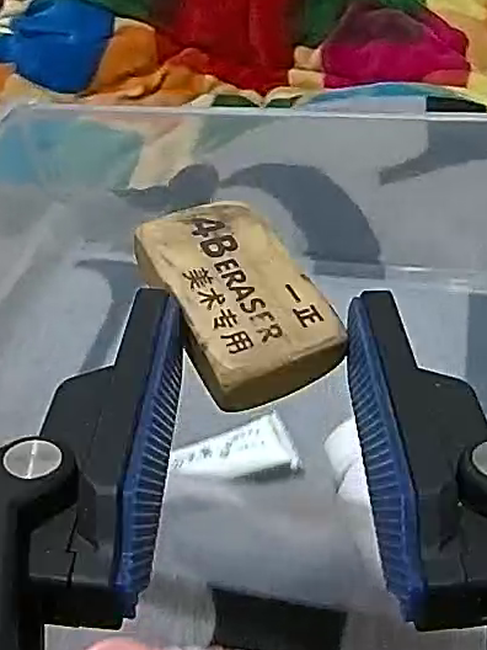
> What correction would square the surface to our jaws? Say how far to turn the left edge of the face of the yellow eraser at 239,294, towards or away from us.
Turn it 1 degree away from us.
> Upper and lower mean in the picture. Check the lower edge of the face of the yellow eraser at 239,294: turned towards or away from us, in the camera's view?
Towards.
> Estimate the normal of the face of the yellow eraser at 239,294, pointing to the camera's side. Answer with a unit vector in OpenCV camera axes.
(0.02, -0.57, -0.82)
